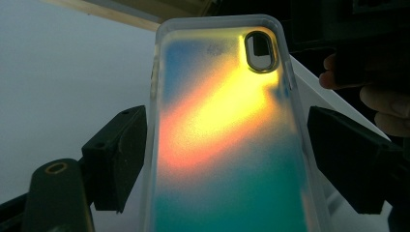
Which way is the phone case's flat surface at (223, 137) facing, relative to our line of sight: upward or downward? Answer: Upward.
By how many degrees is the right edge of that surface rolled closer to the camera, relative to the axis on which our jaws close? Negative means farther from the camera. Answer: 1
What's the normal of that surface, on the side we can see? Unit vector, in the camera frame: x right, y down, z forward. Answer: [-0.01, -0.43, -0.90]
